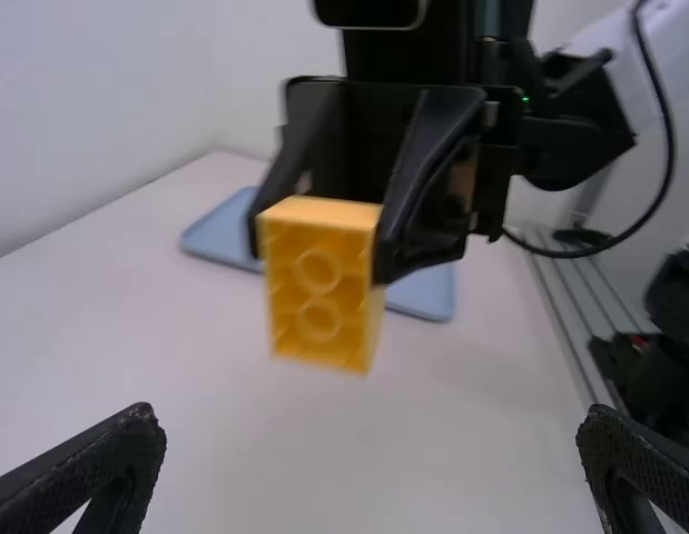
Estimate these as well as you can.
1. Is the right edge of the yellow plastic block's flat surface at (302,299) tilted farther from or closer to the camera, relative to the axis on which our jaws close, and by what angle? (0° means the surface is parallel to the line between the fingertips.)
16 deg closer to the camera
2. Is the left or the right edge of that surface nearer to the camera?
the right edge
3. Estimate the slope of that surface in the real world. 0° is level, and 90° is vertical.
88 deg
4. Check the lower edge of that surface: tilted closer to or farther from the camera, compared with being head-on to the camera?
farther from the camera
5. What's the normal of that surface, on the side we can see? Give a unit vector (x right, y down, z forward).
(-0.32, 0.37, -0.87)
